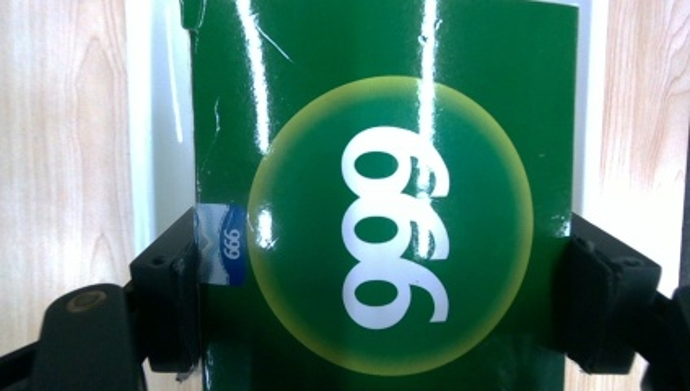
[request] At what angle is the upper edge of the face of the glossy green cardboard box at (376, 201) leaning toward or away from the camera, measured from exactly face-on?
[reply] Toward the camera by 7°
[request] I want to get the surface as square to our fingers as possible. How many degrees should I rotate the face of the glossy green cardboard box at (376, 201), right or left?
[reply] Turn it left by 3°
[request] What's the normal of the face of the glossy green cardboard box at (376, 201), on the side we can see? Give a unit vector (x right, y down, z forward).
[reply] [0.05, 0.10, -0.99]
